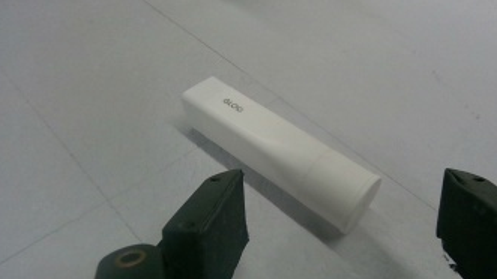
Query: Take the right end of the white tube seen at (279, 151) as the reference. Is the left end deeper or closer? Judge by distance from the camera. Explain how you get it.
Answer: Ends: left (185, 91); right (366, 208)
Axis, right to left (right, down, forward): [-0.70, -0.46, 0.55]
Result: deeper
